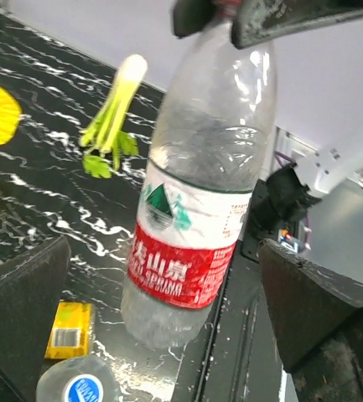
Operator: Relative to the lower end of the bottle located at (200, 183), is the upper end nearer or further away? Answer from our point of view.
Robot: Nearer
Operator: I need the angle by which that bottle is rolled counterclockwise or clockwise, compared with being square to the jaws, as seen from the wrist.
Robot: 13 deg clockwise
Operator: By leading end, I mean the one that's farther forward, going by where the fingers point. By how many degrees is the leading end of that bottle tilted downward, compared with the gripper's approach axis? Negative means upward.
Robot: -59
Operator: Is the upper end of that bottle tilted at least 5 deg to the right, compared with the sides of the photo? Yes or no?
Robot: Yes
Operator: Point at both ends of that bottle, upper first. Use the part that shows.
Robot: (245, 2) and (157, 349)
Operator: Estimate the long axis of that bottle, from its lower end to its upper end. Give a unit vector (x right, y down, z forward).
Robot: (0.22, -0.93, -0.29)
